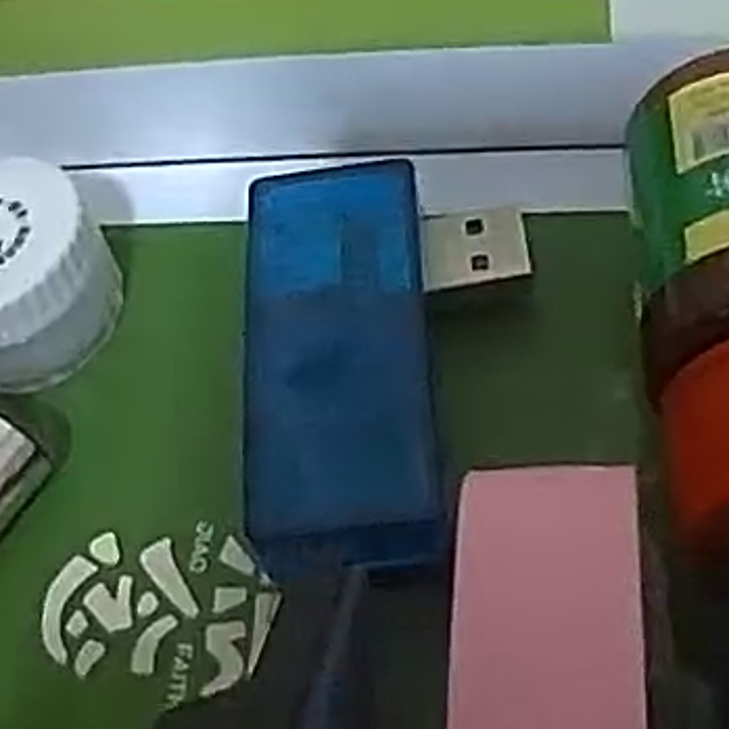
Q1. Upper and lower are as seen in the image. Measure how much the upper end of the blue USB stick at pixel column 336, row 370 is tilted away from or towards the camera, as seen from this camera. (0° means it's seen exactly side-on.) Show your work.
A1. Ends: upper column 328, row 162; lower column 347, row 578
Axis, lower to upper (right, down, forward): [-0.05, -0.83, 0.56]
Result: 35° away

